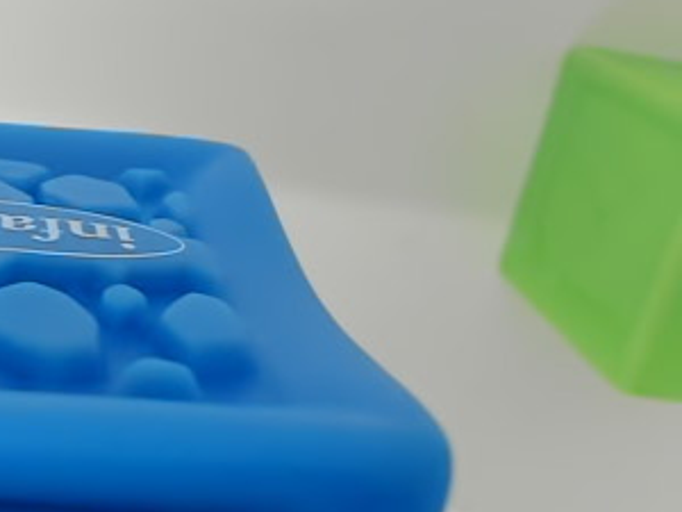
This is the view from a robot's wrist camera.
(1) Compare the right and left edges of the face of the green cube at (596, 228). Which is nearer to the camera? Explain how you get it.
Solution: Normal (right, down, forward): (-0.92, -0.12, -0.36)
Result: Right
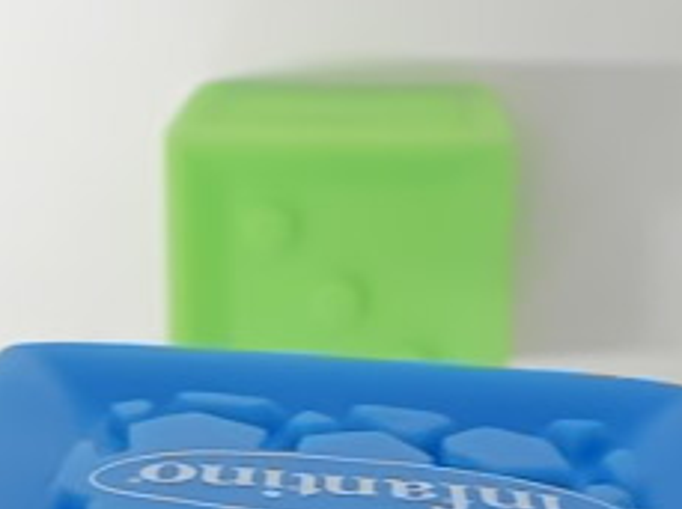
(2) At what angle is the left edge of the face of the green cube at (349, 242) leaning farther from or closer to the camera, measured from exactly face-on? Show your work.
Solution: Normal (right, down, forward): (-0.03, 0.23, -0.97)
Result: 1° farther
